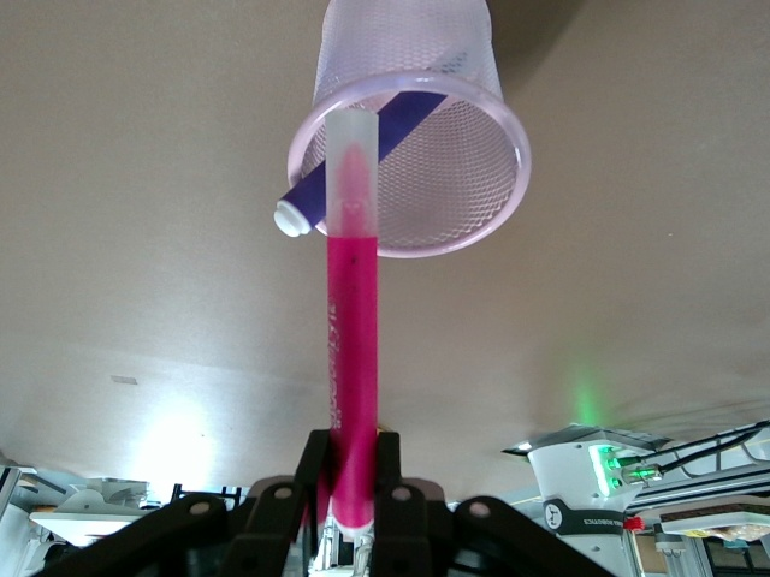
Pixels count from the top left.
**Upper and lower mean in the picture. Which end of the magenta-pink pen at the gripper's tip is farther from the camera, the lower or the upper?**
lower

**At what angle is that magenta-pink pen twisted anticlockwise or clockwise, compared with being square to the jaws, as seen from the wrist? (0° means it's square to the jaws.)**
clockwise by 1°

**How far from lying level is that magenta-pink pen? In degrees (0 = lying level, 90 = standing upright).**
49°

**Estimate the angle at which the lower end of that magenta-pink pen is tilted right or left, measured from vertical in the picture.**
0°

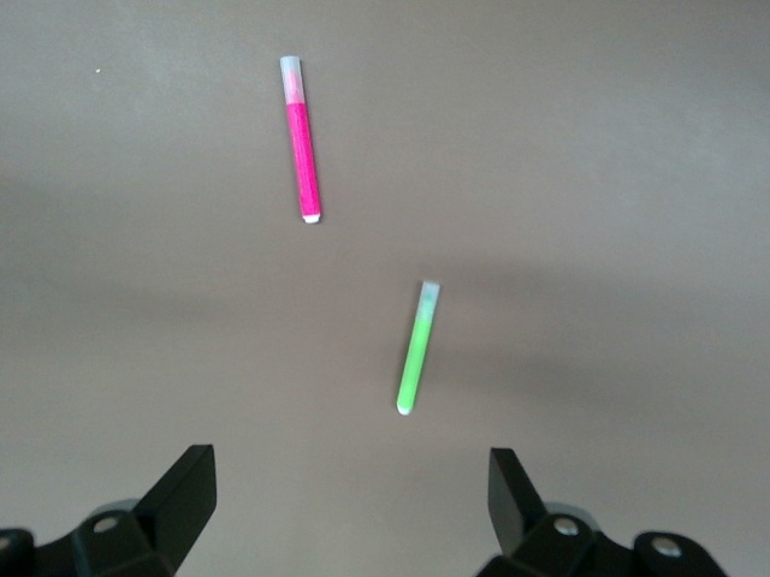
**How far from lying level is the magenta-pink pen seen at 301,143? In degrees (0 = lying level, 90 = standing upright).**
1°

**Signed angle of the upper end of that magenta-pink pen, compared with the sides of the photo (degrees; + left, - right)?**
8

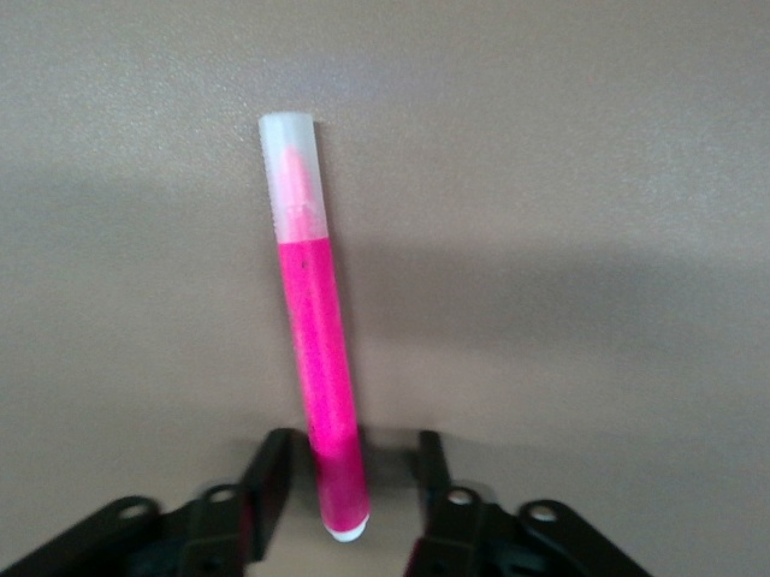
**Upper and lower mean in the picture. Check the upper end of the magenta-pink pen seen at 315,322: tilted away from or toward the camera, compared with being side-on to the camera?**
toward

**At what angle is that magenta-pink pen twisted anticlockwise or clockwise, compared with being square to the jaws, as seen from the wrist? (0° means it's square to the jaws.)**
anticlockwise by 7°

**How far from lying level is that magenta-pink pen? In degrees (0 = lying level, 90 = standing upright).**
1°

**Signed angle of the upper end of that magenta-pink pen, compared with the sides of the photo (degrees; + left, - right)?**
9

